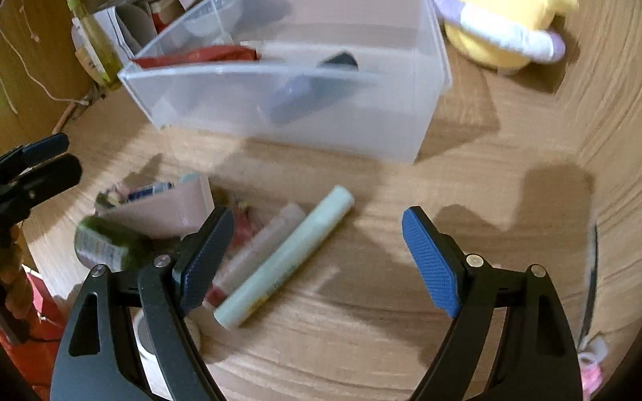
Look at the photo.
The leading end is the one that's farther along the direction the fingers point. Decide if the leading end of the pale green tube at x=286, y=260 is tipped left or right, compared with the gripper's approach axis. right
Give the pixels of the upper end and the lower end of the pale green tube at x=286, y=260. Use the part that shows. x=349, y=191 and x=220, y=324
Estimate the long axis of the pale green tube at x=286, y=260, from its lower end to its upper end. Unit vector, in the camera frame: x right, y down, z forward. (0.65, -0.71, 0.26)
